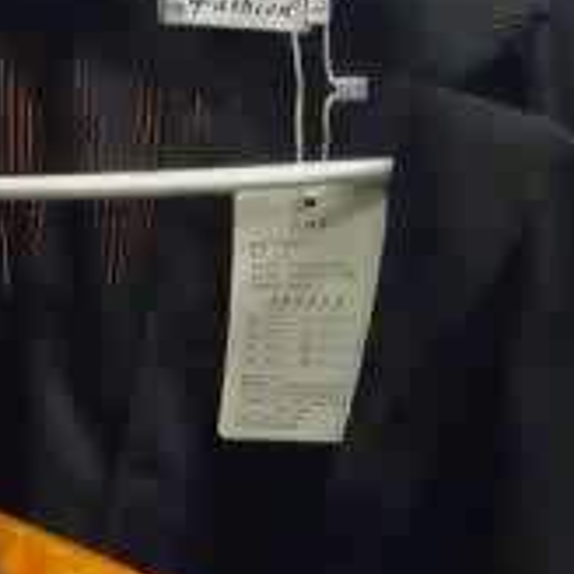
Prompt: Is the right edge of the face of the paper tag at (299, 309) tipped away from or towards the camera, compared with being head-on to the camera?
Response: towards

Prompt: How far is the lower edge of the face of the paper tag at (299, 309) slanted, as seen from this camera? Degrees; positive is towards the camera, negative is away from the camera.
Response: -4

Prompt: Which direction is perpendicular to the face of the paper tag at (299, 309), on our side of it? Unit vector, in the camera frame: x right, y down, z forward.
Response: (-0.22, 0.05, -0.98)

